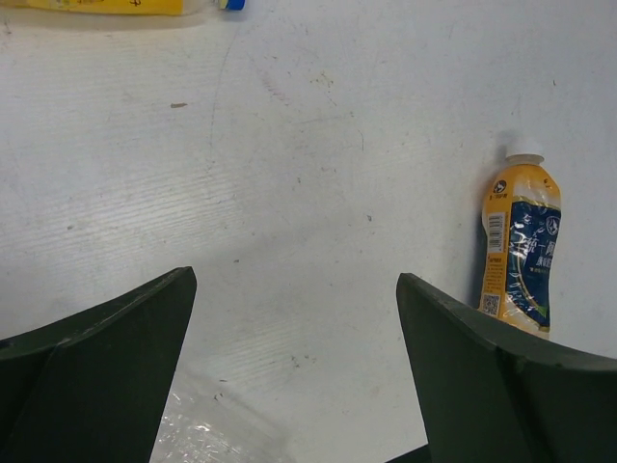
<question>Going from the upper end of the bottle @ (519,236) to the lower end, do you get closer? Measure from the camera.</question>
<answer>Yes.</answer>
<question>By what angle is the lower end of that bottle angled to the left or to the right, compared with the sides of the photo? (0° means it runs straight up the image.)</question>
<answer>Left by 4°.</answer>
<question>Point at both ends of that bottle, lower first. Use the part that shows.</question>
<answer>(511,333) and (526,137)</answer>
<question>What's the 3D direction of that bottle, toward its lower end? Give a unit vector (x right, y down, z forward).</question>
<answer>[-0.15, 0.98, -0.14]</answer>
